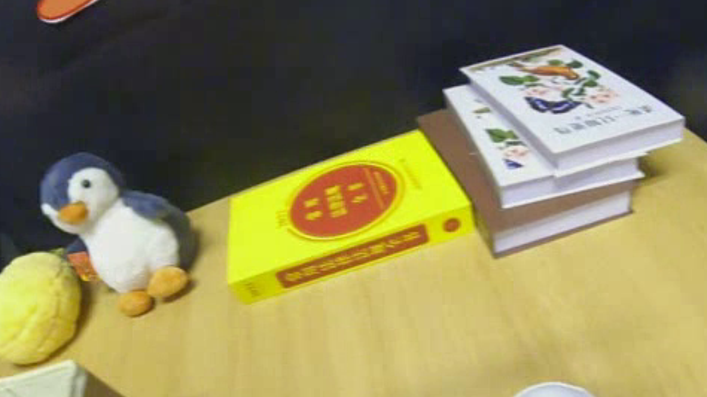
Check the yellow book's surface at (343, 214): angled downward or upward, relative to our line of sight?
Up.
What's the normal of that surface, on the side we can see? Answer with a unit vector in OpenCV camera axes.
(-0.31, -0.76, -0.57)
